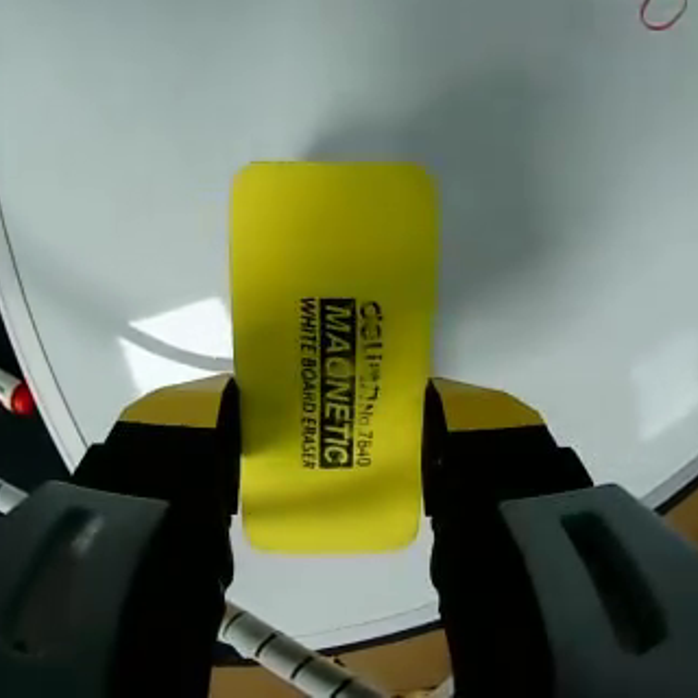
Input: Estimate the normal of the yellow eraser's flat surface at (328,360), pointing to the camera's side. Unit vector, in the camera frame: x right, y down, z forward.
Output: (0.03, 0.24, -0.97)
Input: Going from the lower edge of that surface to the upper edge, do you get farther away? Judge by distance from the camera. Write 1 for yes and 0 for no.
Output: 0
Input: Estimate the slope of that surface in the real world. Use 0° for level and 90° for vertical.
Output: 3°
